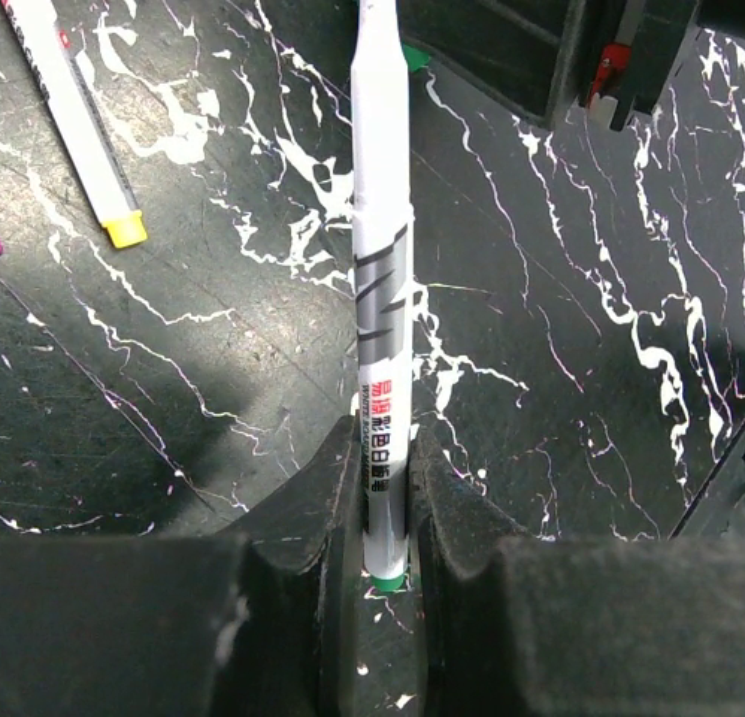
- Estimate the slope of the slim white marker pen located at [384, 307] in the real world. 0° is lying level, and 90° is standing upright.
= 22 deg
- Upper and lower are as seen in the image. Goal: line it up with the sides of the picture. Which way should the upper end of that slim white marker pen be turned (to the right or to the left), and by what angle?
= turn it 1 deg right
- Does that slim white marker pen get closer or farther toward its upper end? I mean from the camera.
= closer
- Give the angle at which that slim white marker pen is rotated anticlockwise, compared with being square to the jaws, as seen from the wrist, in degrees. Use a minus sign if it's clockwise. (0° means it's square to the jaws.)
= 0
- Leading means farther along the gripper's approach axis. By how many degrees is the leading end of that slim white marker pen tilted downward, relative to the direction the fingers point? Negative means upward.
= -75
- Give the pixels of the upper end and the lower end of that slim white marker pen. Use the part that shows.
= [378, 0] and [389, 589]
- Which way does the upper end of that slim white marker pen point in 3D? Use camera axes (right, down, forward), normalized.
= (-0.03, -0.83, -0.56)
